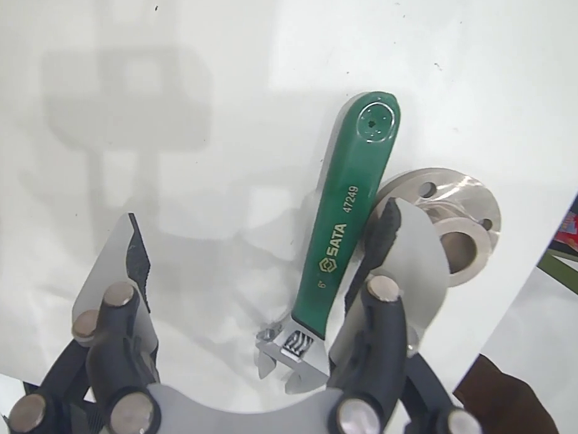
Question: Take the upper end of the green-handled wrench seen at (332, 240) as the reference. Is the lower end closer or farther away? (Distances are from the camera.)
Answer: Farther away

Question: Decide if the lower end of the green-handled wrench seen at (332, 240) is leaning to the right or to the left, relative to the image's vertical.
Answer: Left

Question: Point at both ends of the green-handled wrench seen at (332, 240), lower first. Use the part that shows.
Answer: (282, 390) and (379, 91)

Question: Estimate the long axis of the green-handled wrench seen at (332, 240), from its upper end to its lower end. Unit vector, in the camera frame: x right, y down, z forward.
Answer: [-0.22, 0.89, 0.40]

